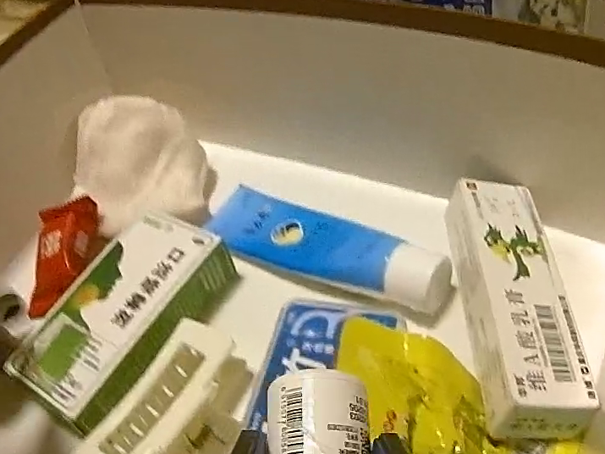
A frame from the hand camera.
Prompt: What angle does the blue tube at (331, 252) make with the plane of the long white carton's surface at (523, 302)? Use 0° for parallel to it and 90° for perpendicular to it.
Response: 20 deg

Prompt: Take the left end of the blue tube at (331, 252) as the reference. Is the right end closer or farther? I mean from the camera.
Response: closer

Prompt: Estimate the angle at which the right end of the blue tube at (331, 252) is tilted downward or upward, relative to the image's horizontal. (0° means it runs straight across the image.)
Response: 19 deg down

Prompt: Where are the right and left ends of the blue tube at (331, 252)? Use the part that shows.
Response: (451, 294) and (211, 211)

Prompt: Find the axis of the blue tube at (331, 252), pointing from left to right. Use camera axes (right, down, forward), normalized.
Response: [0.72, 0.23, -0.65]

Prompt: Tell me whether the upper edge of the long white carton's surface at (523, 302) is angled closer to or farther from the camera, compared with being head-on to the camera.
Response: farther

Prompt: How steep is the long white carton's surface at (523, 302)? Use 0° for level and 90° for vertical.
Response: 16 deg

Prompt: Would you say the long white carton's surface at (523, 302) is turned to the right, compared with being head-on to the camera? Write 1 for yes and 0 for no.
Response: 1

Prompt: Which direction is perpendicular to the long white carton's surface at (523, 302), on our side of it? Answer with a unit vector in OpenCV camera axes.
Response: [0.09, -0.72, -0.68]

